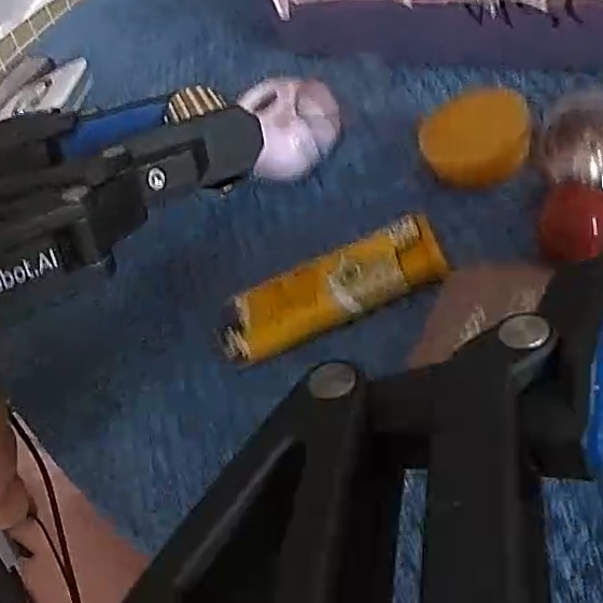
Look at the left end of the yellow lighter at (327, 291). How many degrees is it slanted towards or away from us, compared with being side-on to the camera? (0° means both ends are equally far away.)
16 degrees away
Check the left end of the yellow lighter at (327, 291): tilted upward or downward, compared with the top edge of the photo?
down
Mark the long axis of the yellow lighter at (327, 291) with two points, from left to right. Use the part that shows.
(220, 340) and (437, 239)
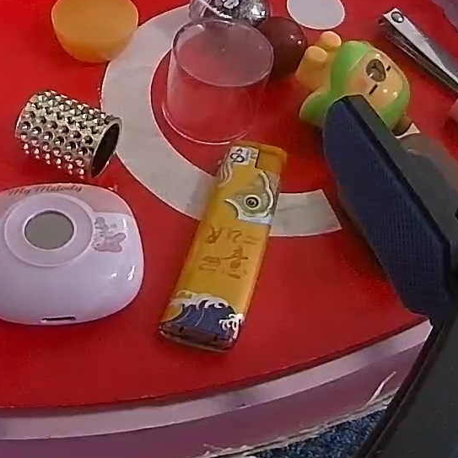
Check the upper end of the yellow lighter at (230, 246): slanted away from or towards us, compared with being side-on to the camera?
away
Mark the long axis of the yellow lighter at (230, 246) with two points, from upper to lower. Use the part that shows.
(259, 143) and (195, 347)
